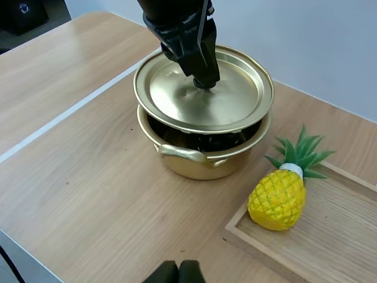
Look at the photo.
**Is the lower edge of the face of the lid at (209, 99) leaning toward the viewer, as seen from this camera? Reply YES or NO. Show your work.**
Normal (right, down, forward): [0.05, -0.69, -0.72]
Result: YES

